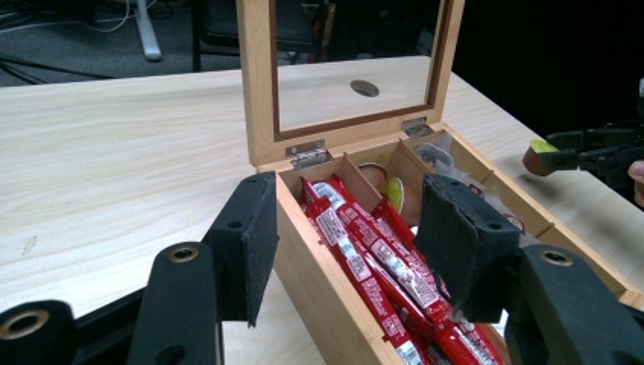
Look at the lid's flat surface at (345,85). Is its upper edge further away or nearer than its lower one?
Nearer

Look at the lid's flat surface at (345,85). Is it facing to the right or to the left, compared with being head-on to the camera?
Right

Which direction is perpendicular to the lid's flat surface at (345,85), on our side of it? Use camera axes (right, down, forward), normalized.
x=0.57, y=0.47, z=-0.67

